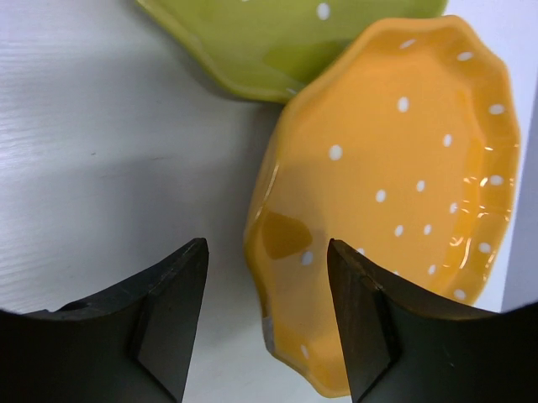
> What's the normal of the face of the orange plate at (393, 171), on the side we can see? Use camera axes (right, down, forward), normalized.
x=0.51, y=0.24, z=-0.82
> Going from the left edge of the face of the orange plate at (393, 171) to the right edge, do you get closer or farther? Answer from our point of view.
Farther.
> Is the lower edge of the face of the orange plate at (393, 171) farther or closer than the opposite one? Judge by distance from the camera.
Farther.
